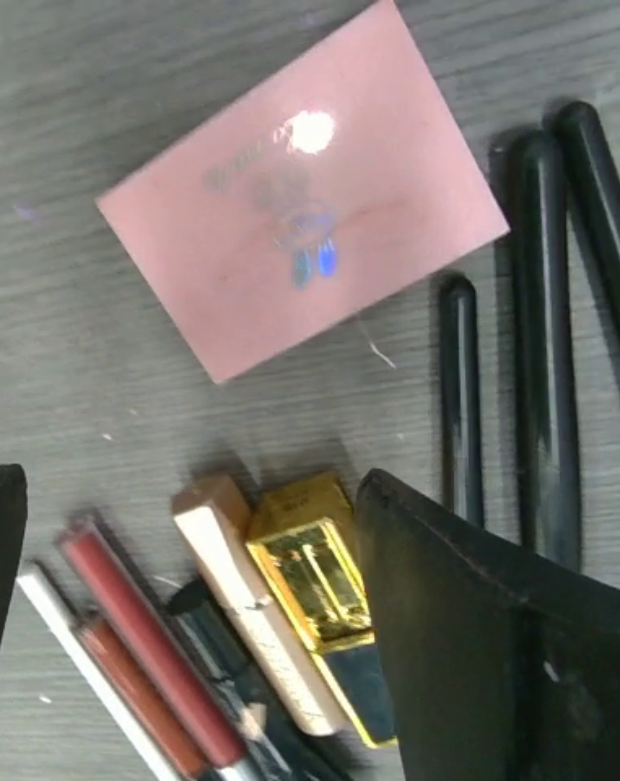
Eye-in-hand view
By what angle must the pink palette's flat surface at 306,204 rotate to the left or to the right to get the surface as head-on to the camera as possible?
Turn it 6° right
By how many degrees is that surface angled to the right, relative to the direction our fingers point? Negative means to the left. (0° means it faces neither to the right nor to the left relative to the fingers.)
-16
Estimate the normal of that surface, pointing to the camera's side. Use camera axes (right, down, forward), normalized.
[-0.10, 0.37, -0.92]
